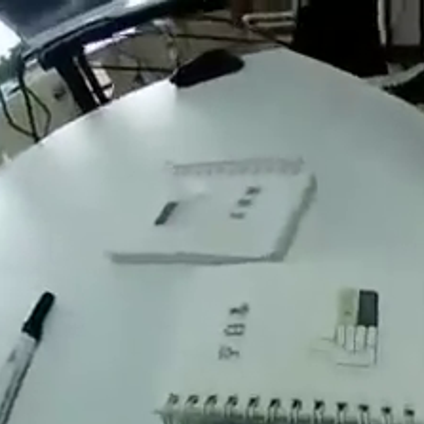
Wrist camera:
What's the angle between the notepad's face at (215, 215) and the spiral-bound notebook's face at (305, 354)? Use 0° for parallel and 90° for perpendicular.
2°.
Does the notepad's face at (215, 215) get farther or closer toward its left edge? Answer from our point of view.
Farther.
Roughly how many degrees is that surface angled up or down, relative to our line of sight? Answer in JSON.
{"direction": "up", "degrees": 52}
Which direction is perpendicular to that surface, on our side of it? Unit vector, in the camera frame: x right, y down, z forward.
[-0.31, -0.76, -0.58]
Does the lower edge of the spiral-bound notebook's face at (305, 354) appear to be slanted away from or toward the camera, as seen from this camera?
Toward.
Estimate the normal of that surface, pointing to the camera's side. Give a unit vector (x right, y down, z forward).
[-0.30, -0.78, -0.55]
